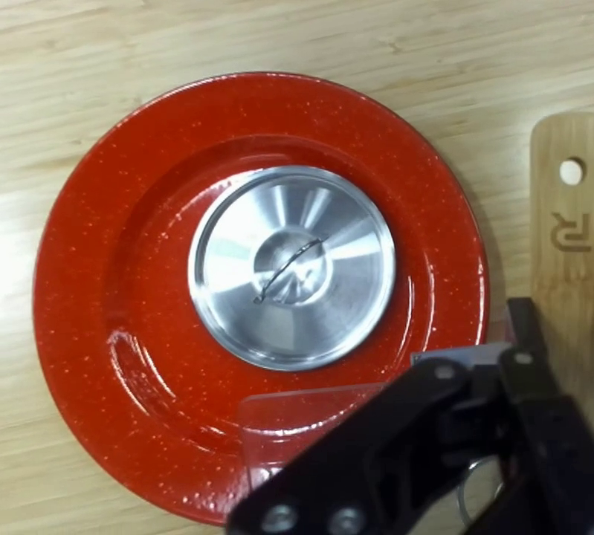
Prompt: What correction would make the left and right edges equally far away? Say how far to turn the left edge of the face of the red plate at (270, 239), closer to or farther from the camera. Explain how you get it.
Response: Normal (right, down, forward): (-0.33, -0.03, -0.94)
Result: Turn it 22 degrees closer to the camera.

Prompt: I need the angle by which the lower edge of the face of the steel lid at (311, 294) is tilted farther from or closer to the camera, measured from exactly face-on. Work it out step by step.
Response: Normal (right, down, forward): (-0.30, -0.07, -0.95)
Result: 1 degree closer to the camera.

